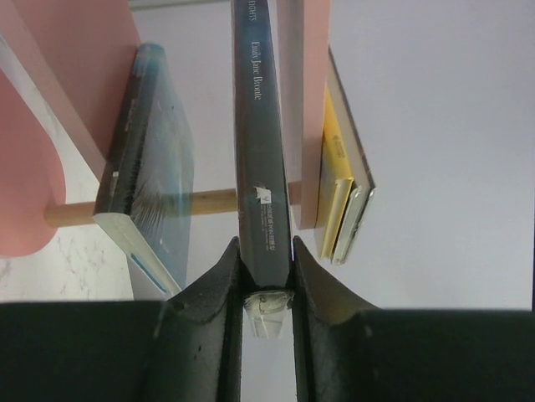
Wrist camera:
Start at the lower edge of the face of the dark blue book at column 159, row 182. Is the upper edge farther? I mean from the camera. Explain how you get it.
Normal (right, down, forward): (1.00, -0.09, -0.01)
Result: yep
